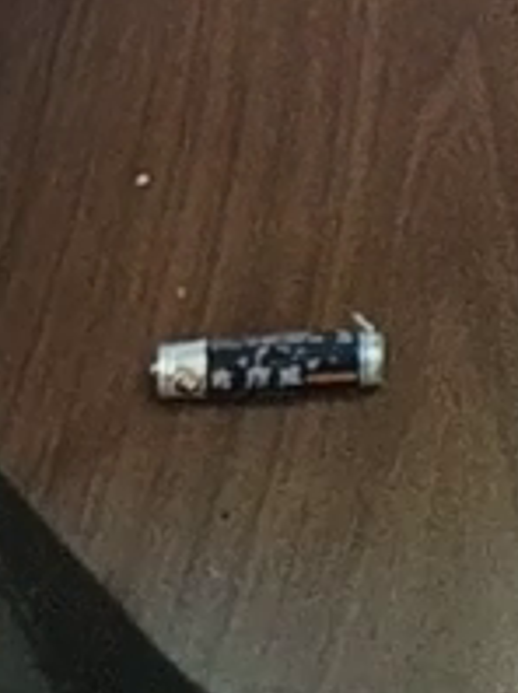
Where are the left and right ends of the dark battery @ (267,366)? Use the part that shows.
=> (152,374) and (383,355)
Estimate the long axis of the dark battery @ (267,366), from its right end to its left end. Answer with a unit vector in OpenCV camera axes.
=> [-1.00, 0.05, 0.01]
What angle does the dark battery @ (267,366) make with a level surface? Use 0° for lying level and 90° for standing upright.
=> 1°
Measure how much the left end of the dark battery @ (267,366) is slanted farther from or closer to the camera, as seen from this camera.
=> 0°
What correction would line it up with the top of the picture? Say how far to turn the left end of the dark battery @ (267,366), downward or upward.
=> turn it up by 5°
